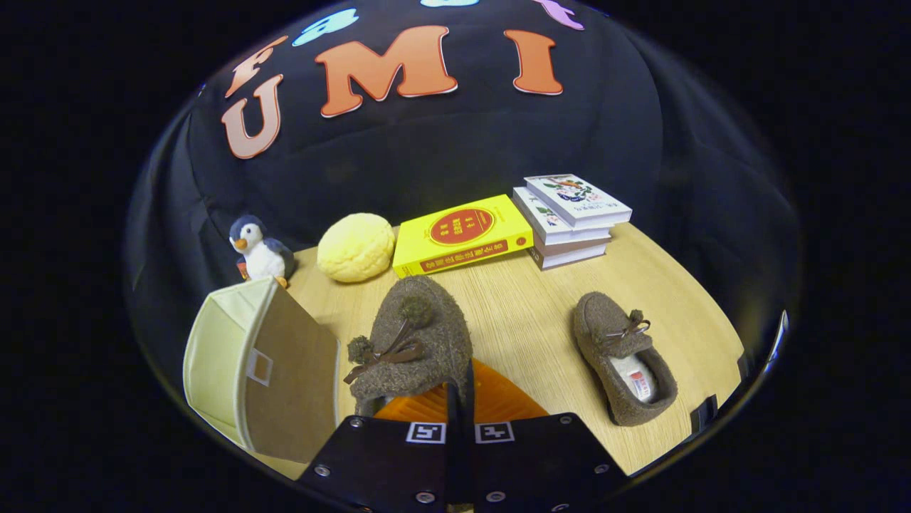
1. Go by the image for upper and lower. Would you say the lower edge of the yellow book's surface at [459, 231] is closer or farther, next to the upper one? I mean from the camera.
Closer
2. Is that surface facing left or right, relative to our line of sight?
Left
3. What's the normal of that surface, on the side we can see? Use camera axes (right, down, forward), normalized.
x=-0.25, y=-0.72, z=-0.65
